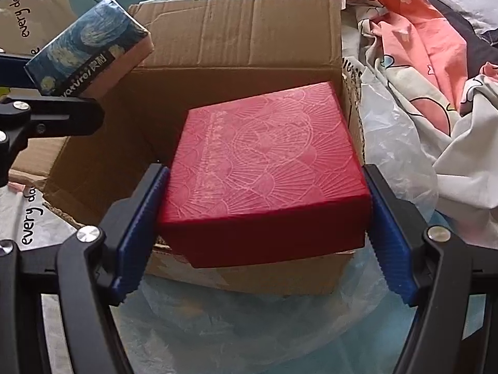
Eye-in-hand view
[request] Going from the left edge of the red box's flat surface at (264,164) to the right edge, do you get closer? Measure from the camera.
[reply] Yes.
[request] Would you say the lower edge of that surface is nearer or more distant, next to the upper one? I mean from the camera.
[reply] Nearer.
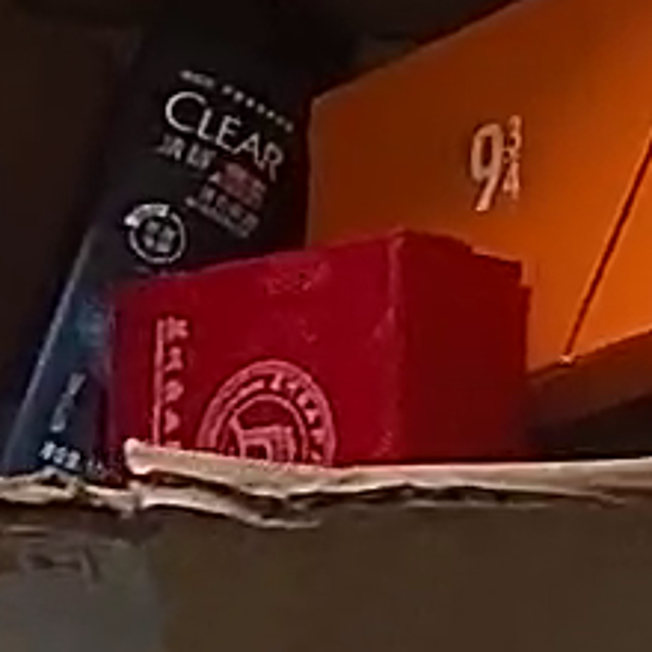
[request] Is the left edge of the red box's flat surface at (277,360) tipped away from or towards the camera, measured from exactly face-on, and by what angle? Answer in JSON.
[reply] {"direction": "away", "degrees": 44}
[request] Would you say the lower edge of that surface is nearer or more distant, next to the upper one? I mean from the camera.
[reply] Nearer.
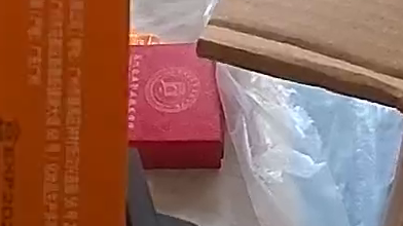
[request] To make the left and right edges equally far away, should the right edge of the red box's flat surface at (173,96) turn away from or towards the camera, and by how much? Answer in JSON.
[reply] {"turn": "away", "degrees": 6}
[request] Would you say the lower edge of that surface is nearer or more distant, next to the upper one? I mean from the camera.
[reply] Nearer.
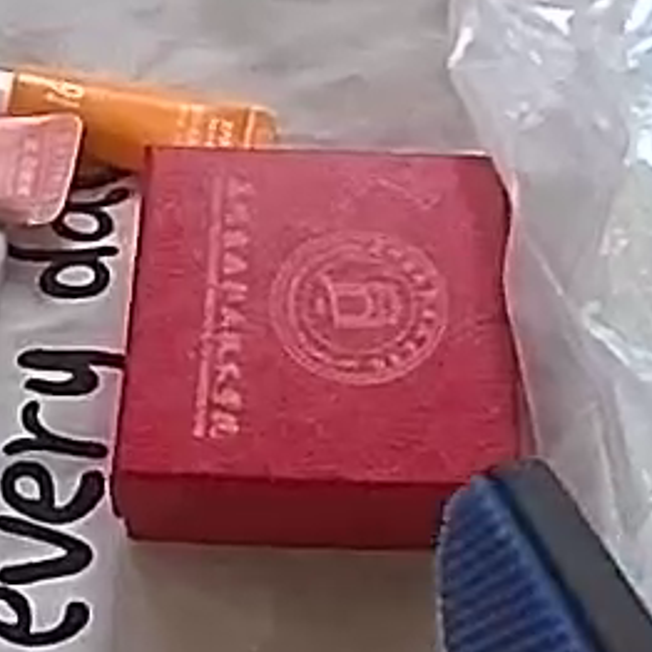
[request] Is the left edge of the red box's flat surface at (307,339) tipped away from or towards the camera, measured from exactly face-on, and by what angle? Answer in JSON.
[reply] {"direction": "towards", "degrees": 3}
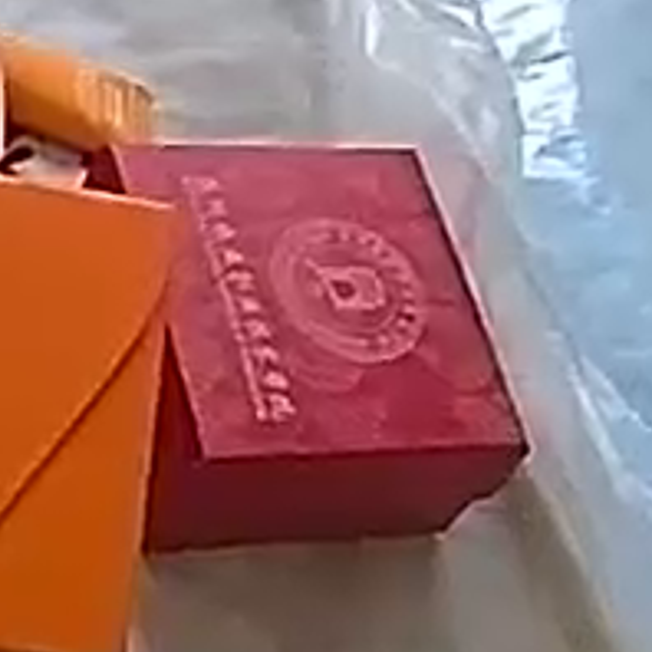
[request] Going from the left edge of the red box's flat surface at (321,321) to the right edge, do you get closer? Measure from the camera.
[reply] No.
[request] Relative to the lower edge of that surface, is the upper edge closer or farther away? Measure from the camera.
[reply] Farther away.
